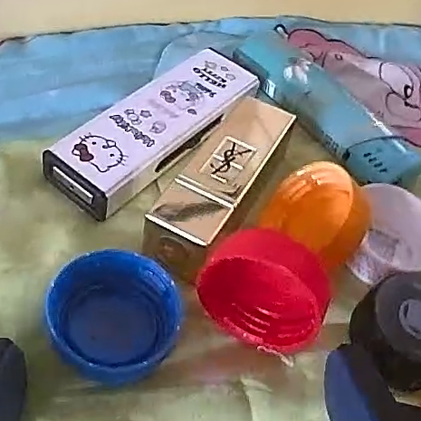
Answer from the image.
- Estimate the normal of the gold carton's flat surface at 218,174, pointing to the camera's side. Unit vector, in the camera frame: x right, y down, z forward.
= [0.13, -0.66, -0.74]
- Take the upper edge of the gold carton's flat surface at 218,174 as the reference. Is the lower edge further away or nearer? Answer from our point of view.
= Nearer
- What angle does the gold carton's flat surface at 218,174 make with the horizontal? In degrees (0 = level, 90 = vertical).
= 2 degrees
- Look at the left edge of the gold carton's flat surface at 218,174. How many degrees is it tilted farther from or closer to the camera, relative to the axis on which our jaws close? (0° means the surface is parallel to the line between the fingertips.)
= 4 degrees closer
